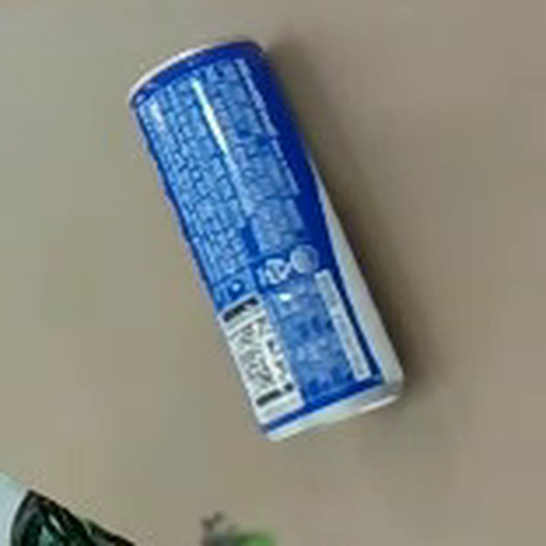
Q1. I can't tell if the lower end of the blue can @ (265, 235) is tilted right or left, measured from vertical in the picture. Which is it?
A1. Right

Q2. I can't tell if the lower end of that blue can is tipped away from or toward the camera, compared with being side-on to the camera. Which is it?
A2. Toward

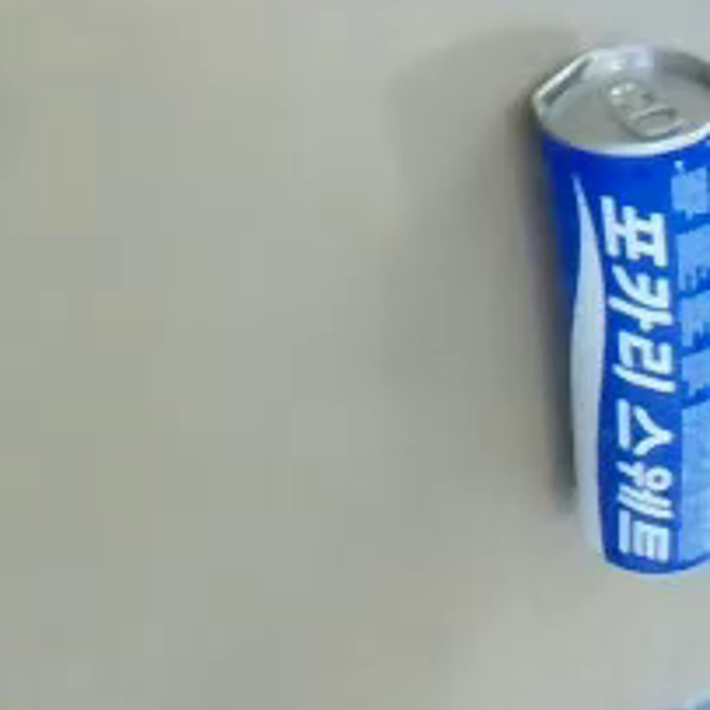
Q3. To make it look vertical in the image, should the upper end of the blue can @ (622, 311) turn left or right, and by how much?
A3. Turn it right by 4°

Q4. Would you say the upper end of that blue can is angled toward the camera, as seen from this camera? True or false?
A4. True

